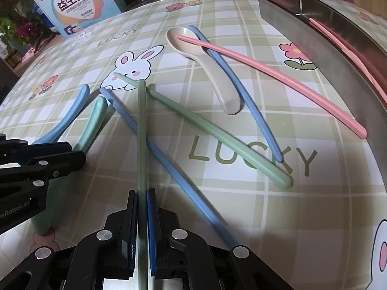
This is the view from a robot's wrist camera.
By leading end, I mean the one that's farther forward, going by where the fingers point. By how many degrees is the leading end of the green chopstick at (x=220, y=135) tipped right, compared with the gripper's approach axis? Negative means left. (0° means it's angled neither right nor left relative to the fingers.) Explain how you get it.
Ends: left (x=145, y=90); right (x=290, y=186)
Axis, right to left (right, down, forward): x=-0.70, y=-0.51, z=0.50
Fingers: x=-0.26, y=-0.23, z=0.94
Result: -36
